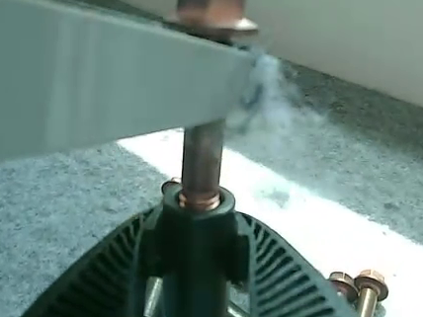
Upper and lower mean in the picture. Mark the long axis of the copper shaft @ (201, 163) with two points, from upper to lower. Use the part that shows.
(207, 118) and (195, 209)
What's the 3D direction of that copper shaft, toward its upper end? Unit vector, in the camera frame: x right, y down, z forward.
[0.13, -0.92, -0.37]
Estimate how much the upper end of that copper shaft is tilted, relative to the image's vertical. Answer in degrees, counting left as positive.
-8
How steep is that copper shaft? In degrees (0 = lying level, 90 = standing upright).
75 degrees.
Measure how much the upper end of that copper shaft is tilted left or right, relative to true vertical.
5 degrees right.
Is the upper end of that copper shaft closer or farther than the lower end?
Closer.
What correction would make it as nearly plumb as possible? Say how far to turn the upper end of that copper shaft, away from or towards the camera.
Turn it 14 degrees towards the camera.
